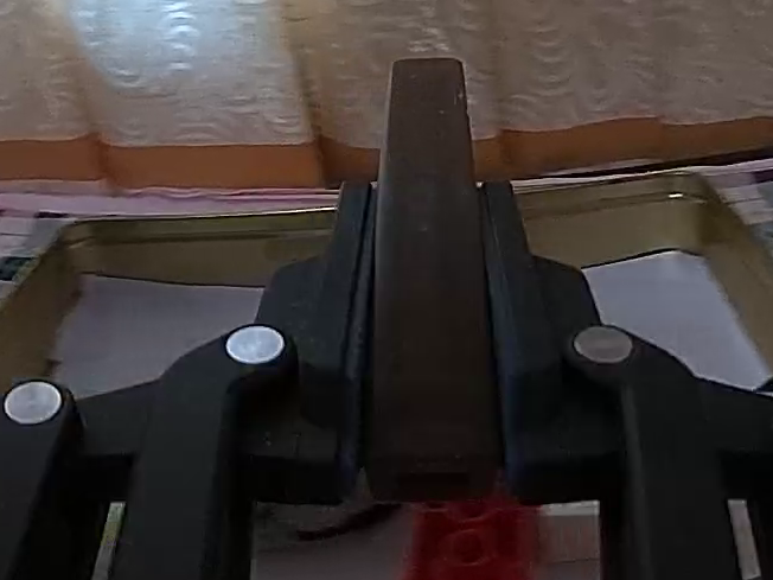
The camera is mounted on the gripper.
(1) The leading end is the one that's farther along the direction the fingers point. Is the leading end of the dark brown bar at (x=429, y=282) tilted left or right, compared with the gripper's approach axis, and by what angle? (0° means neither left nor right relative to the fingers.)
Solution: 0°.
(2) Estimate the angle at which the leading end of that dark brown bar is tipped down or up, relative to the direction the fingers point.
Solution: 11° up.
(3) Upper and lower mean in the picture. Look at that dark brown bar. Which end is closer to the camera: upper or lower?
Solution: The lower end.
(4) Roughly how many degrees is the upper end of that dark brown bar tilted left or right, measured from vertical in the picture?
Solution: 1° left.
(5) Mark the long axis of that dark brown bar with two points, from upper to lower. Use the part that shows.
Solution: (x=426, y=59) and (x=432, y=502)
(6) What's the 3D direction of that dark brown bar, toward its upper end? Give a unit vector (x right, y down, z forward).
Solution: (0.04, -0.74, 0.67)
